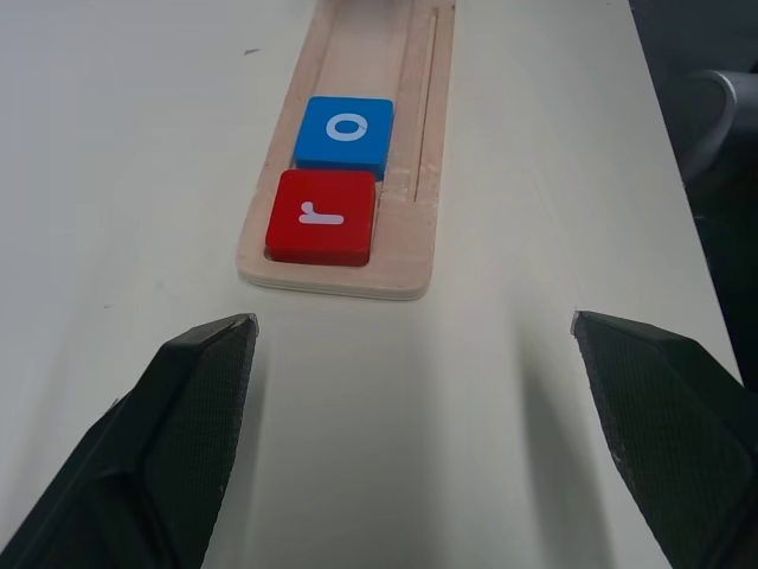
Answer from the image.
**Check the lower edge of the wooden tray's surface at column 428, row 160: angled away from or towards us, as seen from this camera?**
Towards

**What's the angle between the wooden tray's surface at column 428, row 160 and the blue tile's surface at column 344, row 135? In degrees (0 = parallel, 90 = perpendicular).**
1°

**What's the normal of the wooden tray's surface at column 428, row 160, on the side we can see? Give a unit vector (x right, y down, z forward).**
[-0.05, -0.50, -0.86]

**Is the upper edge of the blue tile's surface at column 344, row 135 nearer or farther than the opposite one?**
Farther

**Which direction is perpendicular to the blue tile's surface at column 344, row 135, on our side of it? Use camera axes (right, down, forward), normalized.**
[-0.05, -0.48, -0.88]

